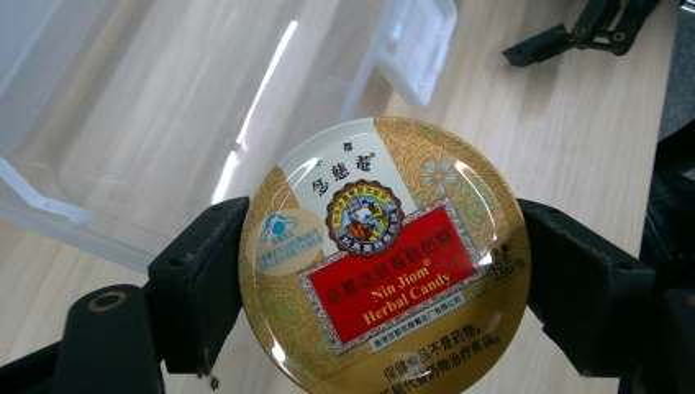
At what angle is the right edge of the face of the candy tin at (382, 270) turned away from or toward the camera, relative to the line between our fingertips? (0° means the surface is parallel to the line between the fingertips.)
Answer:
1° away
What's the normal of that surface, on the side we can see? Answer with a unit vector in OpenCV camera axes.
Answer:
x=0.02, y=-0.08, z=-1.00
